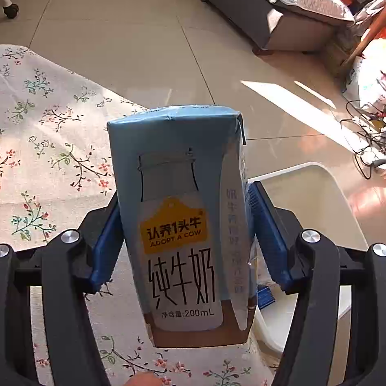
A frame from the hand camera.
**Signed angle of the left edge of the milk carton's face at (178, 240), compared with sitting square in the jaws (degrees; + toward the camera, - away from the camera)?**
-1

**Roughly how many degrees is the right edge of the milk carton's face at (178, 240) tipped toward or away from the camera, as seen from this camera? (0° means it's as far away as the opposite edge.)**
3° toward

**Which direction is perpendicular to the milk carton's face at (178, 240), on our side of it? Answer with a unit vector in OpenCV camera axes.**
x=0.00, y=0.02, z=-1.00

